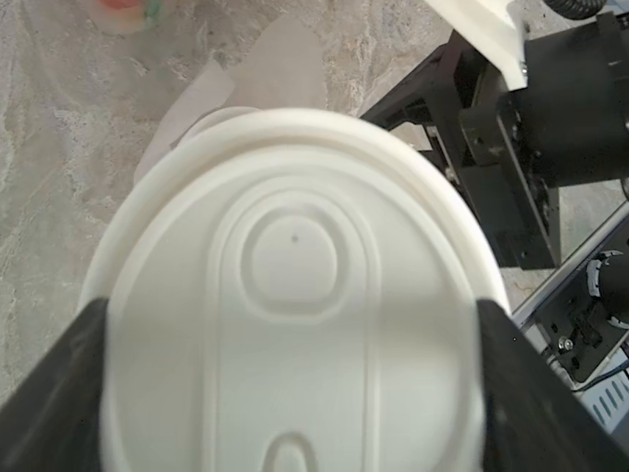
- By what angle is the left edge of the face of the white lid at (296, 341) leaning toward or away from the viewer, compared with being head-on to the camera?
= 4° toward
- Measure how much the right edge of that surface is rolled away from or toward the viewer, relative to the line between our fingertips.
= 5° away
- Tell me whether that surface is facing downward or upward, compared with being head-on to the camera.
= down
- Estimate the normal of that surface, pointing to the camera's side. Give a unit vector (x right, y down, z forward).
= [0.10, 0.10, -0.99]
